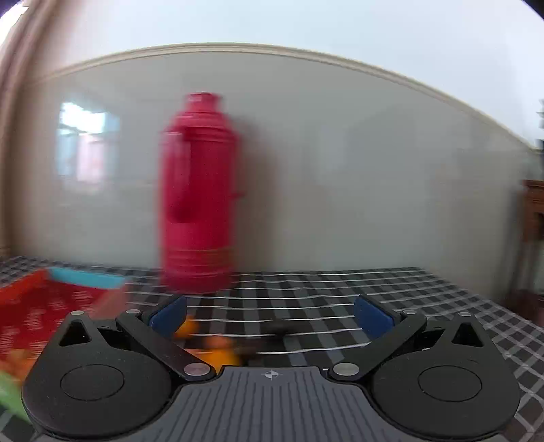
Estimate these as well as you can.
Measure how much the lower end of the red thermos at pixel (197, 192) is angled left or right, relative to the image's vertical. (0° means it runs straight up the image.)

3 degrees left

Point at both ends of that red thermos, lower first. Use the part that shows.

(195, 293) and (206, 92)

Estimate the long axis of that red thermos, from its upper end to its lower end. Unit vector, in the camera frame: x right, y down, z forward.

x=-0.08, y=0.99, z=0.14

